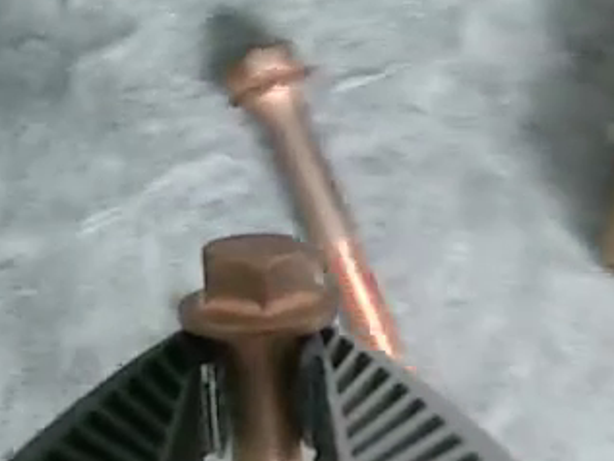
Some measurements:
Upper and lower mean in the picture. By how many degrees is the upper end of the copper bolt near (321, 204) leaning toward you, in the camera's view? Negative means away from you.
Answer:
10
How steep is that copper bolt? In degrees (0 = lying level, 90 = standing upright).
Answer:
4 deg
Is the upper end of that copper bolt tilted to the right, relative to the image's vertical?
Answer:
no
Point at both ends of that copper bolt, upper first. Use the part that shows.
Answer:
(254, 47) and (388, 362)
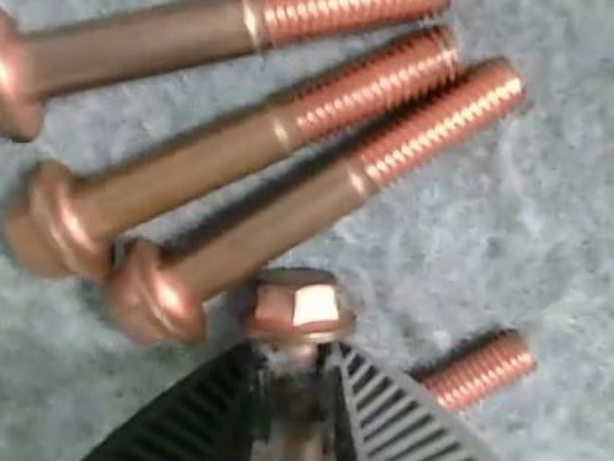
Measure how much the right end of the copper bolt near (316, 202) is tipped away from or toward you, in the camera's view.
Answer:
9 deg toward
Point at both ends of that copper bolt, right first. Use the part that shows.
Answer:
(517, 72) and (120, 327)
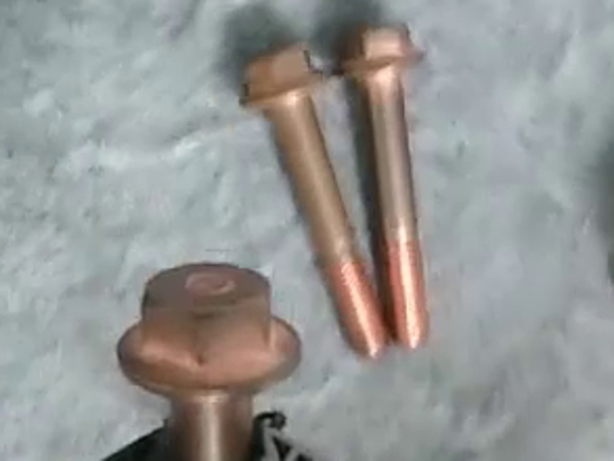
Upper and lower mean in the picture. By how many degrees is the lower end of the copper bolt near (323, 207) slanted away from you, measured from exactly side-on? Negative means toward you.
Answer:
15
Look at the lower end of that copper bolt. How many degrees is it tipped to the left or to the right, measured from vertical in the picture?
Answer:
19 deg right
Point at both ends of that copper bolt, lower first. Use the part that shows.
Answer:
(374, 356) and (270, 53)
